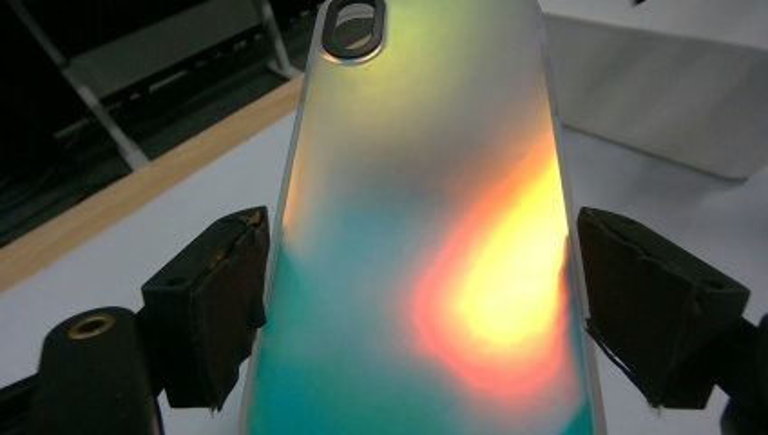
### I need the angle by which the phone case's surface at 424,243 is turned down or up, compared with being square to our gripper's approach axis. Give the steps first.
Normal (right, down, forward): (-0.12, -0.40, -0.91)
Fingers: (0.00, -0.30, 0.95)
Result: 41° up.

